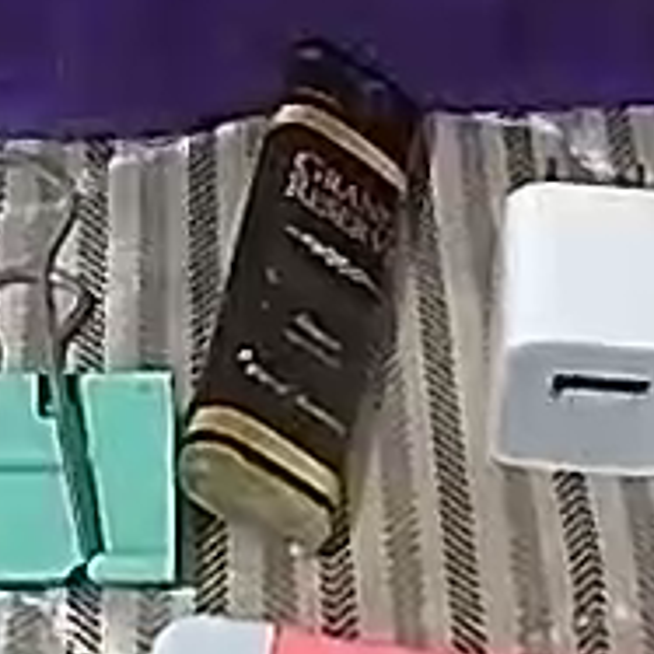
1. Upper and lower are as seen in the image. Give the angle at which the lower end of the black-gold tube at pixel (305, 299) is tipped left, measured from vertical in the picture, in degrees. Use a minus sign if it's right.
14
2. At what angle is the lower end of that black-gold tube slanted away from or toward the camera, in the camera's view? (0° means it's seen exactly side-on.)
40 deg toward the camera.
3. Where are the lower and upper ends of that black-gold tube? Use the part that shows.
(245, 542) and (363, 56)
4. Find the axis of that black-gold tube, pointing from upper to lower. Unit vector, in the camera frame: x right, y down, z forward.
x=-0.18, y=0.76, z=-0.63
